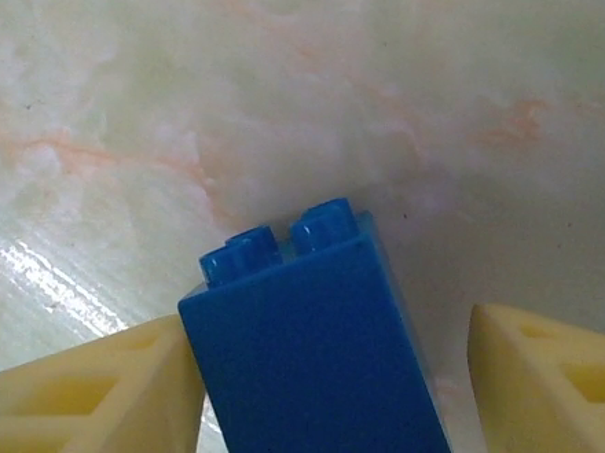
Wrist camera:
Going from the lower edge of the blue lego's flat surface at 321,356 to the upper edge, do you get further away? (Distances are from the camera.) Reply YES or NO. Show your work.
Normal (right, down, forward): (-0.11, 0.15, -0.98)
Result: NO
